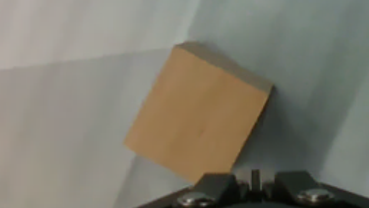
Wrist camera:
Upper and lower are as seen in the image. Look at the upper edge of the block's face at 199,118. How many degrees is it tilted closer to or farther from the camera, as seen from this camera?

closer to the camera by 9 degrees

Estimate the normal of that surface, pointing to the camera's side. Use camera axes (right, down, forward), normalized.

x=-0.14, y=0.13, z=-0.98

